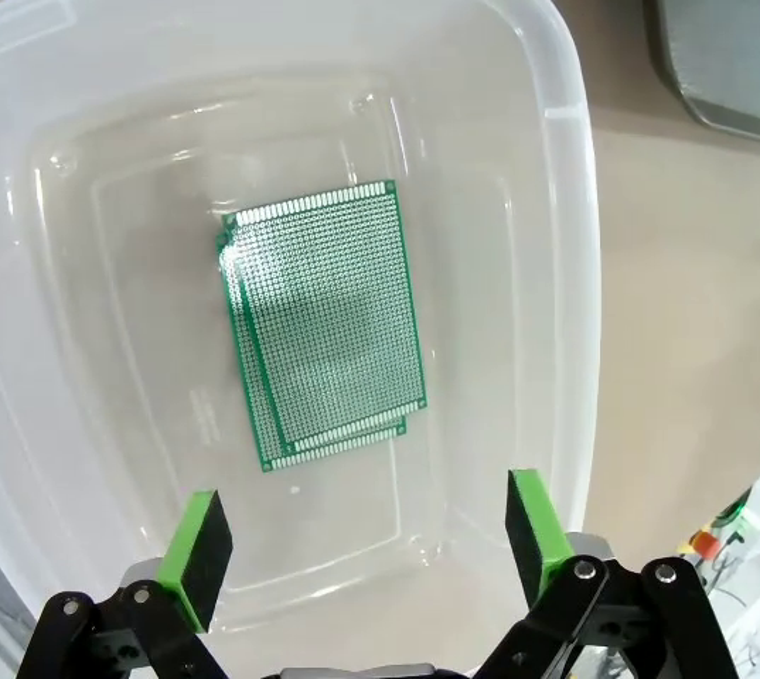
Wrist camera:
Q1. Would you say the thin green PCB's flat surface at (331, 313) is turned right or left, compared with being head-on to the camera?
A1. right

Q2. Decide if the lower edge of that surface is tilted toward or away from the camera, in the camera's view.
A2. away from the camera

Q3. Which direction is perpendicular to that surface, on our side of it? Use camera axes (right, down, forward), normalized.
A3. [0.35, 0.29, -0.89]

